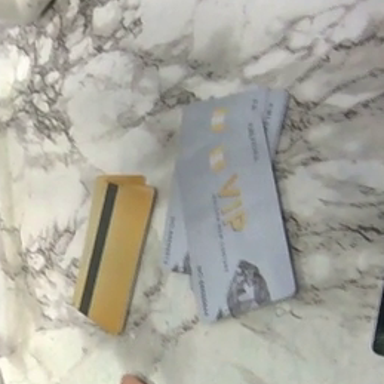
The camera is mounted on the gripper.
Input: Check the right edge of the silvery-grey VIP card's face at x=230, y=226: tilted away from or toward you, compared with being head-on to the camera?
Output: Toward
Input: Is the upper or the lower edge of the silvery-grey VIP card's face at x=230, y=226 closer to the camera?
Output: Lower
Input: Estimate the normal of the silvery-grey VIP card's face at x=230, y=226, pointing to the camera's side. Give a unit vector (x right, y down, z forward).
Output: (-0.77, -0.15, -0.62)
